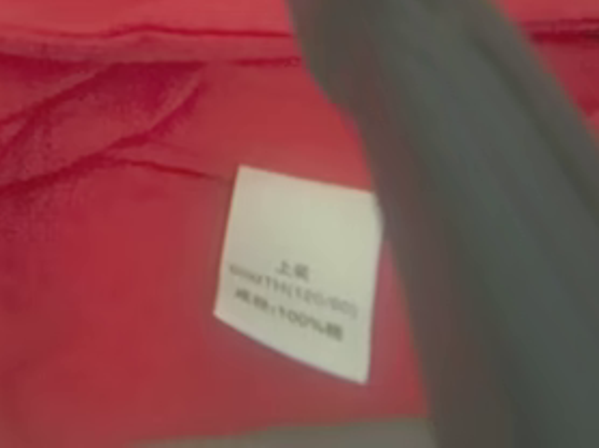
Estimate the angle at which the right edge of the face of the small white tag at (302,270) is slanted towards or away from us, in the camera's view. 5 deg away from us
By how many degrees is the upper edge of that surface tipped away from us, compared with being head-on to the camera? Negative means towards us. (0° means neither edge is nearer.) 12
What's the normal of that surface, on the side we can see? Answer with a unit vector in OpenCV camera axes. (0.09, -0.24, -0.97)
